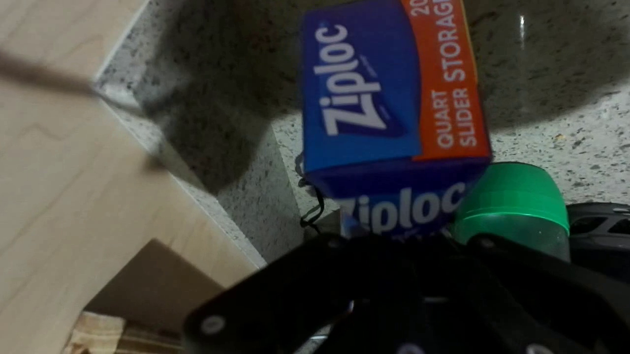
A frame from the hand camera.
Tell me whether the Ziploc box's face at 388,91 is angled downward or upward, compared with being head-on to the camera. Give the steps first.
Normal (right, down, forward): [-0.08, -0.33, -0.94]
Result: up
